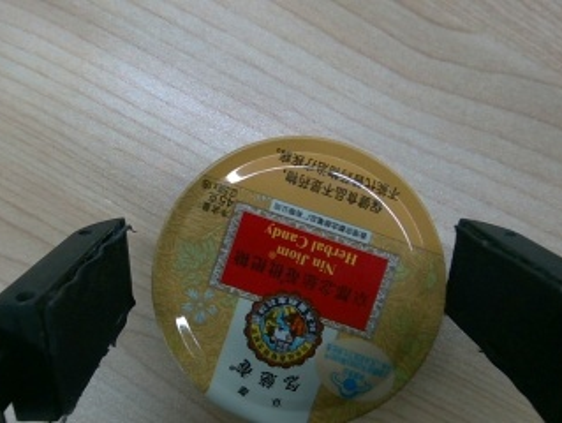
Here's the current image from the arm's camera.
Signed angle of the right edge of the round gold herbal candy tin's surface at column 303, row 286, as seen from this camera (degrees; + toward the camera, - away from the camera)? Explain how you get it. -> Normal (right, down, forward): [0.06, -0.02, -1.00]
Result: -7
